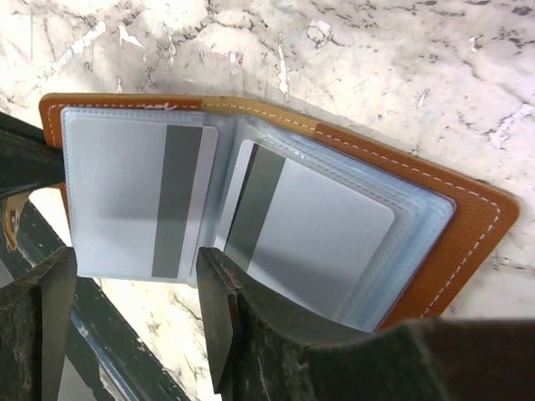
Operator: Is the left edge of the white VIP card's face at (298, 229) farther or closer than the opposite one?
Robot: farther
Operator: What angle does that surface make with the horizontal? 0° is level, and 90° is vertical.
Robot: 2°
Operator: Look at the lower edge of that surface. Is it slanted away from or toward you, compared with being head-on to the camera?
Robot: away
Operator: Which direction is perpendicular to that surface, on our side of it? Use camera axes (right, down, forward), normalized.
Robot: (-0.50, 0.31, -0.81)
